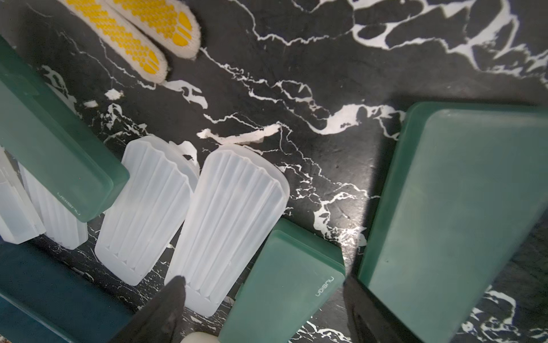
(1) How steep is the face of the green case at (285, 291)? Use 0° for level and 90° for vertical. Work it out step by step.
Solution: Normal (right, down, forward): (-0.26, 0.40, -0.88)
Up: (-0.24, 0.39, -0.89)
Result: 1°
